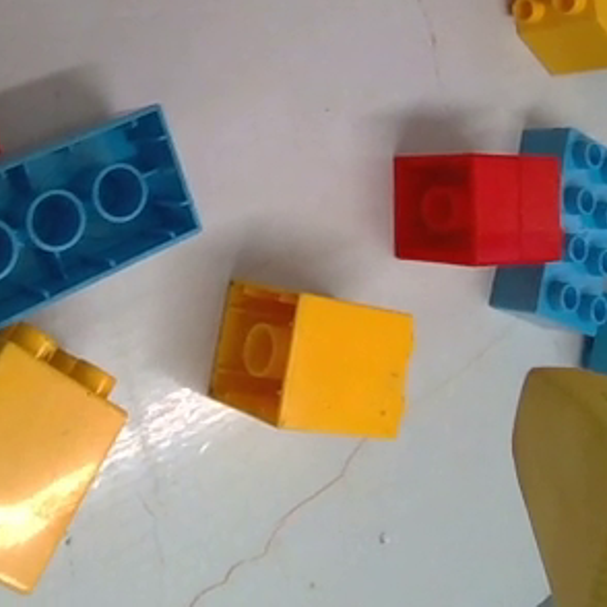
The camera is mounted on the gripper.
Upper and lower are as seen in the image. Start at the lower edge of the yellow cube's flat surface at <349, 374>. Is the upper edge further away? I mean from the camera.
Nope.
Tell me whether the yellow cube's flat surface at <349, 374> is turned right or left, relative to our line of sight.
Right.
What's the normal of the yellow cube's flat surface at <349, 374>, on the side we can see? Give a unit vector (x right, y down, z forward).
[0.61, 0.12, -0.79]
